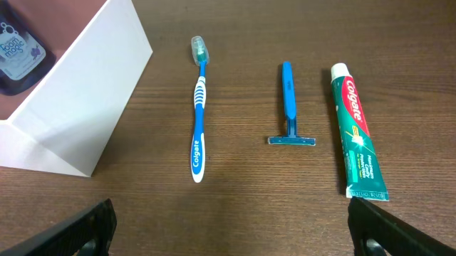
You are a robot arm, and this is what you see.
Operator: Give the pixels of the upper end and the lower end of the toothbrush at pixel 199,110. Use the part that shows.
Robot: 203,36 and 196,182
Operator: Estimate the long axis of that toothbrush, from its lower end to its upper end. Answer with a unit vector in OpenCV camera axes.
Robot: (-0.03, -0.83, 0.56)
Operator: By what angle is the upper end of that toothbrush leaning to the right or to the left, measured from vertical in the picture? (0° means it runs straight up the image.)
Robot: 3° right
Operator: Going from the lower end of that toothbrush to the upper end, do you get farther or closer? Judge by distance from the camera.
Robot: farther
